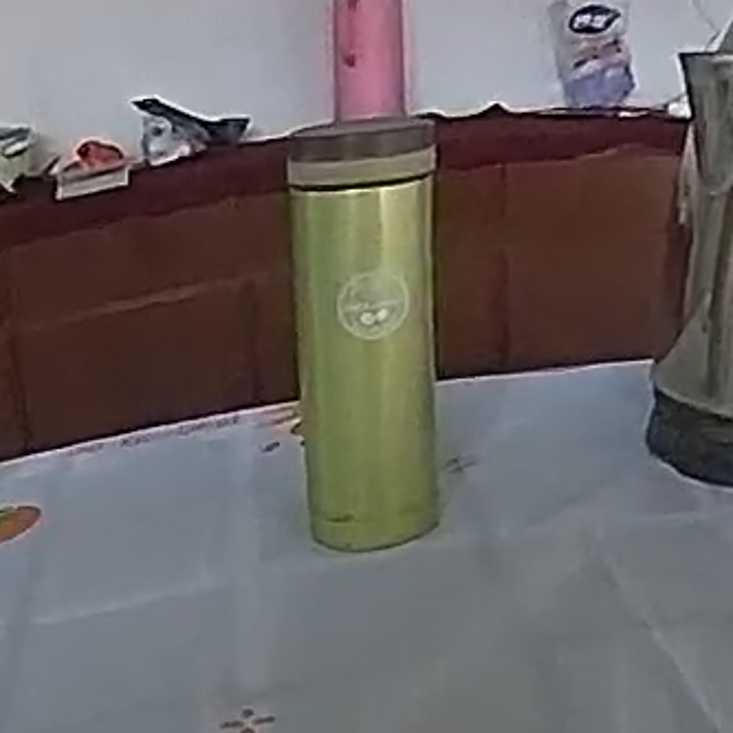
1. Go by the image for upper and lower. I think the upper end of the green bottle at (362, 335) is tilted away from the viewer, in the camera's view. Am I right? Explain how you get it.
Ends: upper (356, 122); lower (375, 548)
Axis, lower to upper (right, down, forward): x=-0.08, y=-0.96, z=-0.27
Result: Nope
